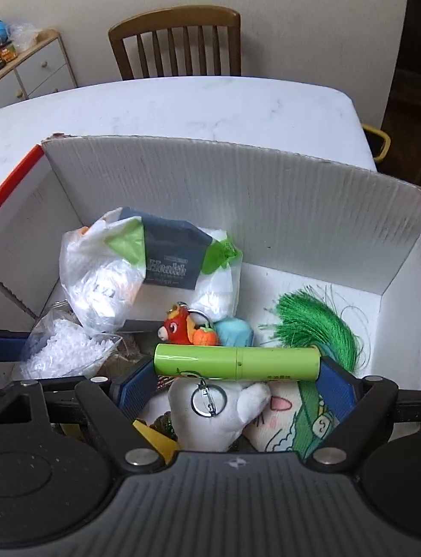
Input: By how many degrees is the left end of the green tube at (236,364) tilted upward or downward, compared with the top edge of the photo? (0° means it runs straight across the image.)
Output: upward by 2°
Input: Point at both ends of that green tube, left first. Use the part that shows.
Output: (154,359) and (319,364)
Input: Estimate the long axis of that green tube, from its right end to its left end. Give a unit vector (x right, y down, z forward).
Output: [-0.99, -0.02, 0.11]
